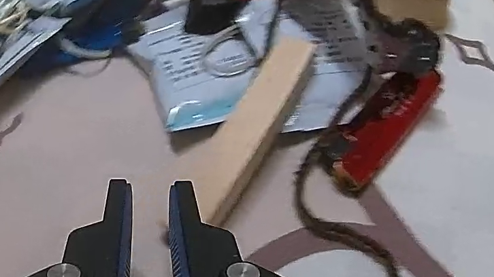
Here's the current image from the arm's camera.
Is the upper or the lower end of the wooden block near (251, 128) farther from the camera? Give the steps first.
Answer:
Ends: upper (305, 40); lower (193, 214)
Axis, lower to upper (right, down, forward): x=0.50, y=-0.77, z=0.40
Result: upper
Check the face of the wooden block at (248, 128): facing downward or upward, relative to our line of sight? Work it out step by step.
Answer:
Normal (right, down, forward): x=-0.08, y=-0.51, z=-0.86
Result: up
